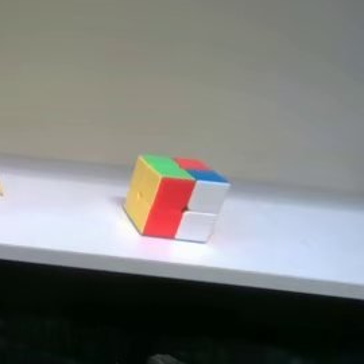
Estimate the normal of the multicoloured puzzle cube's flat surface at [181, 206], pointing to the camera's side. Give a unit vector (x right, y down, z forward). (0.35, 0.37, -0.86)
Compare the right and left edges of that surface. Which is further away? right
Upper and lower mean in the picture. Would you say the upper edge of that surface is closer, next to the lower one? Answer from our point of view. yes
